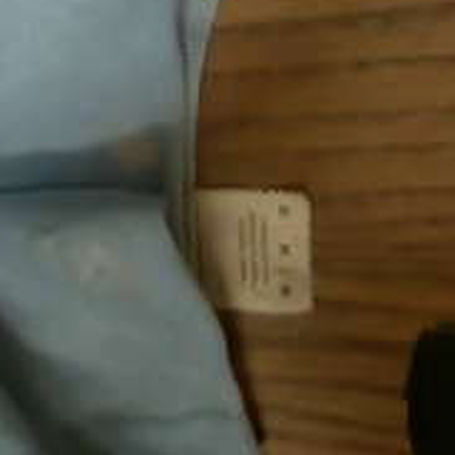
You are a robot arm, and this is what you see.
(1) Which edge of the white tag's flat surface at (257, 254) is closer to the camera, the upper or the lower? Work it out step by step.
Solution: Normal (right, down, forward): (0.02, 0.28, -0.96)
Result: upper
